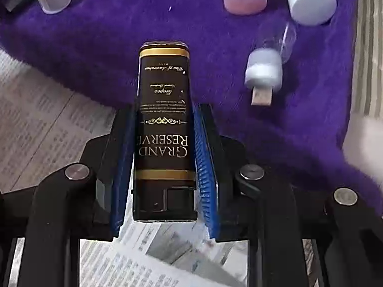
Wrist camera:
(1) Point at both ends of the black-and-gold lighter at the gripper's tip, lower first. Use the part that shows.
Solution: (x=163, y=222) and (x=166, y=41)
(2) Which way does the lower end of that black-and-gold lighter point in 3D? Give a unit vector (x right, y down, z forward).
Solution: x=0.03, y=0.94, z=-0.33
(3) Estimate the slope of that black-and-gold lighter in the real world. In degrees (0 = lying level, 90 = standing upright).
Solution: 1 deg
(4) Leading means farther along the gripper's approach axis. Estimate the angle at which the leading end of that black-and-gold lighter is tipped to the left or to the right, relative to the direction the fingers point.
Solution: To the right by 1 deg
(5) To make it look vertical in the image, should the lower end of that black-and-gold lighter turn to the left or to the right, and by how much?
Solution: Turn it to the right by 1 deg
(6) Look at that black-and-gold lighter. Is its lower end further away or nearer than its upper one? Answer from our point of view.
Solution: Nearer
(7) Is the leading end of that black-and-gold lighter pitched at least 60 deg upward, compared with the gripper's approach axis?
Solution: Nope
